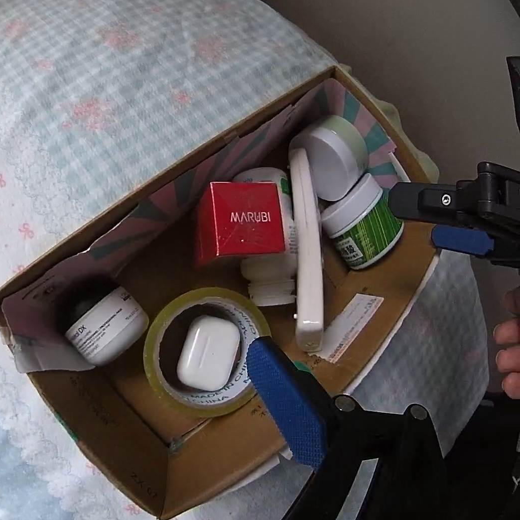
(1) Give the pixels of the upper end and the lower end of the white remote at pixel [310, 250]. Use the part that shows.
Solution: [297, 148] and [308, 352]
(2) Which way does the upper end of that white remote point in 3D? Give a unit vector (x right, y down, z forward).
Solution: [0.01, -0.95, 0.32]
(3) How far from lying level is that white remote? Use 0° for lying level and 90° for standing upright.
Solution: 10°.
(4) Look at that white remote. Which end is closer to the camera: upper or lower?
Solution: Lower.
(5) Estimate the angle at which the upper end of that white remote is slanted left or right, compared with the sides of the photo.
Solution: Left by 3°.
